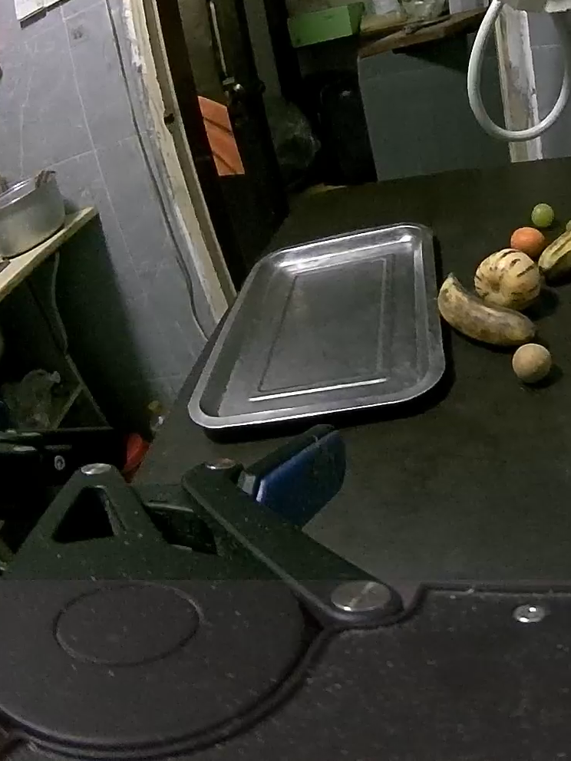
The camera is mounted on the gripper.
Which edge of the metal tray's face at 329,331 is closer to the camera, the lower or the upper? lower
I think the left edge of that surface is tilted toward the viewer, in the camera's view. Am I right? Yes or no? no
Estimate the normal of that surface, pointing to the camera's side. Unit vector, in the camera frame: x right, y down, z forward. x=-0.32, y=-0.77, z=-0.55
